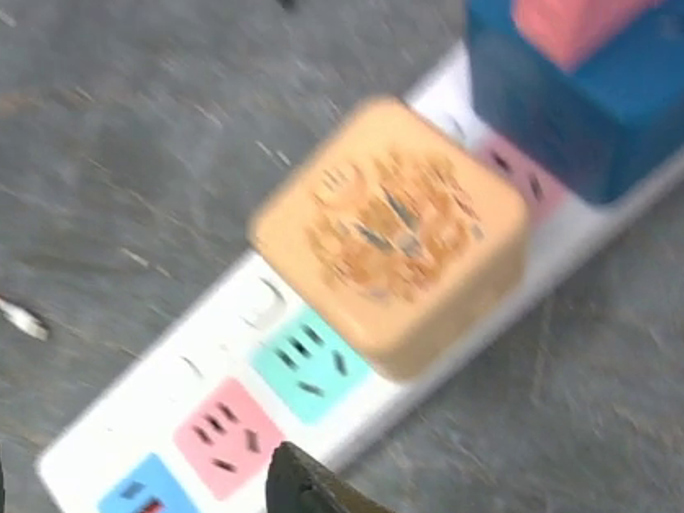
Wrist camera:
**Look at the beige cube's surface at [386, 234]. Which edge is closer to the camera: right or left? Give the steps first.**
Normal (right, down, forward): [-0.19, -0.30, -0.93]
Result: right

